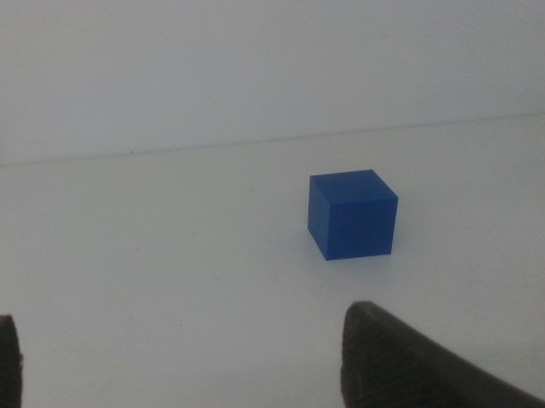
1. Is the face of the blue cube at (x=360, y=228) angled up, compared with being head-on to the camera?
no
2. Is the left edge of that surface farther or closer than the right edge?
closer
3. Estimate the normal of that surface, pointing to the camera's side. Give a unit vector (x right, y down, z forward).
x=0.22, y=0.53, z=-0.82
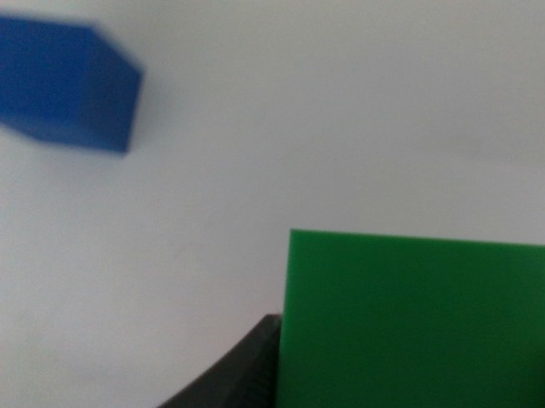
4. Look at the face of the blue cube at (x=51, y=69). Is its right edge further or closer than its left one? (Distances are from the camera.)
closer
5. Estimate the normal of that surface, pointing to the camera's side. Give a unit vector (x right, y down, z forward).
x=-0.14, y=-0.21, z=-0.97
